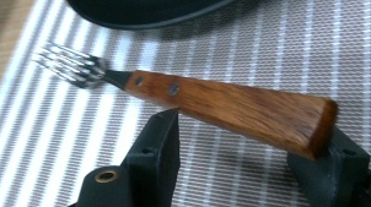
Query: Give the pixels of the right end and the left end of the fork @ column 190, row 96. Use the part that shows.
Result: column 331, row 134 and column 37, row 55
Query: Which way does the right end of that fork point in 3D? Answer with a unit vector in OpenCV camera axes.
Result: [0.68, 0.20, -0.71]
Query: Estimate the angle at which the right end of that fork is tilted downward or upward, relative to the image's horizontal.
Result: Down by 15 degrees.
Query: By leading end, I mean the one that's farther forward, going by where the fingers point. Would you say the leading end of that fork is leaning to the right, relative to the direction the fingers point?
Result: No.
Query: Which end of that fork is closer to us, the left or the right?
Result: Right.
